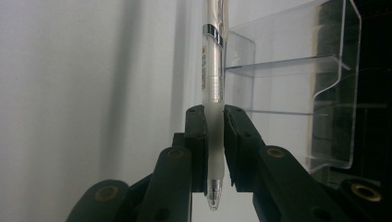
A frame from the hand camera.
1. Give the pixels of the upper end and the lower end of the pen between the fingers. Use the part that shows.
(213, 0) and (215, 210)
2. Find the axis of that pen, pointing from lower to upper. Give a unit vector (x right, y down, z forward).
[-0.02, -1.00, -0.09]
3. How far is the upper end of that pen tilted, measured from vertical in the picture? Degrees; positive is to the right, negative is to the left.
-1
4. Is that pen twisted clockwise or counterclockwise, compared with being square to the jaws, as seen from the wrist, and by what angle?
1° CCW
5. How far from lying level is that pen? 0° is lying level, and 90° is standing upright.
2°
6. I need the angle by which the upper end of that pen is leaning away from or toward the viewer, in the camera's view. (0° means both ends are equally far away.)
5° toward
